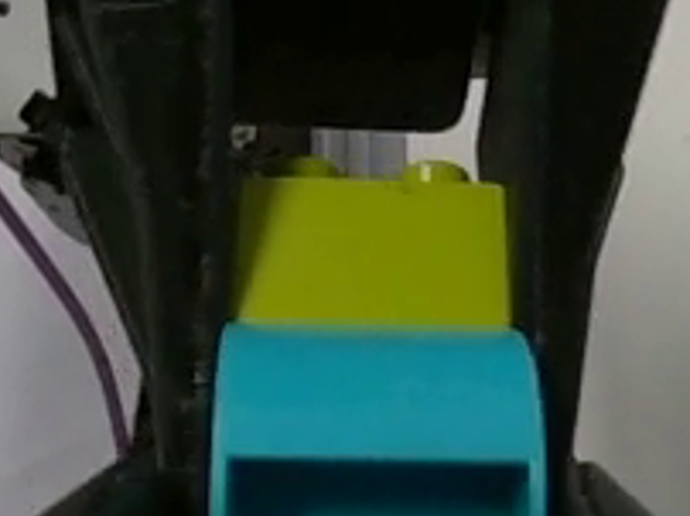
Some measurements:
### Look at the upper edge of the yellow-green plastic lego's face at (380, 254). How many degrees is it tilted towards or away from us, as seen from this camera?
30 degrees away

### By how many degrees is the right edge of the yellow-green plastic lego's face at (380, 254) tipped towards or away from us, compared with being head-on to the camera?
3 degrees away

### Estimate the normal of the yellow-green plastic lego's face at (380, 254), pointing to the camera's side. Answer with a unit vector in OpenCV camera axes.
[0.02, -0.50, -0.86]

